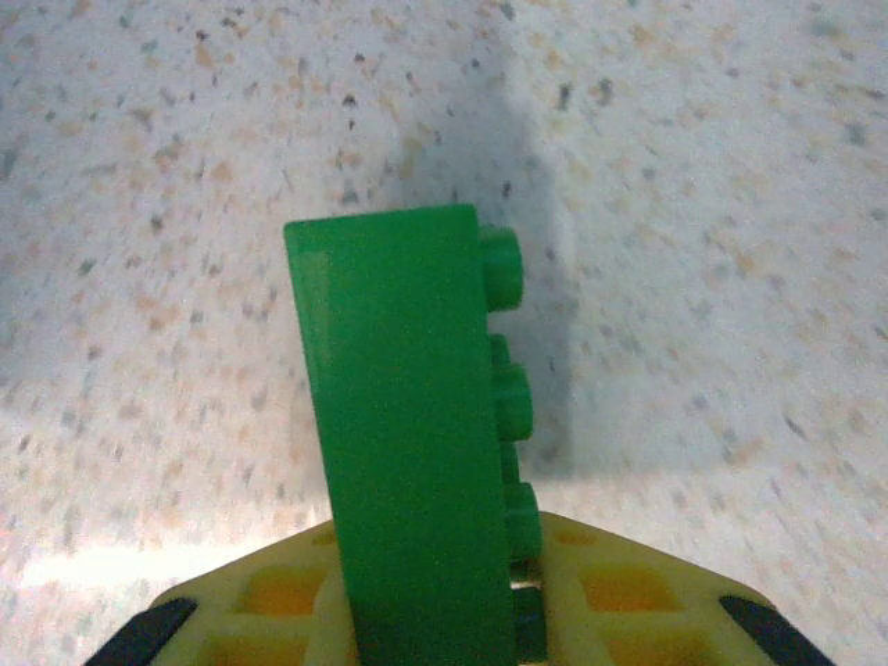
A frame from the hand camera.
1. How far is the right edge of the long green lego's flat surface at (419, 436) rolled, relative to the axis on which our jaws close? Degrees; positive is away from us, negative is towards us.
6
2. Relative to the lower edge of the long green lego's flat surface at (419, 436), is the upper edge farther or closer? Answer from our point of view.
closer
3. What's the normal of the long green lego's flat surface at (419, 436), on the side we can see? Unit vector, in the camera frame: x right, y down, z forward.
x=0.09, y=0.19, z=-0.98
